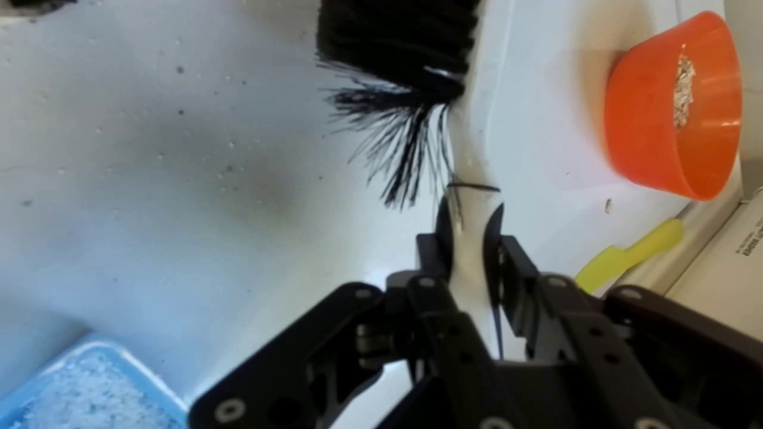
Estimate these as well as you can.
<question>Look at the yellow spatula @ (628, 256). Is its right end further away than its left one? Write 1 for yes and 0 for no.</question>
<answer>1</answer>
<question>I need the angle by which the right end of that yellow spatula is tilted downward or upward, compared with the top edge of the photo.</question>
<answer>27 degrees up</answer>
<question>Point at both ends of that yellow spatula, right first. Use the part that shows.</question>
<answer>(686, 227) and (576, 283)</answer>
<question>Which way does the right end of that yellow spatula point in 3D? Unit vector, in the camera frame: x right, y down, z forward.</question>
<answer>x=0.83, y=-0.22, z=0.51</answer>
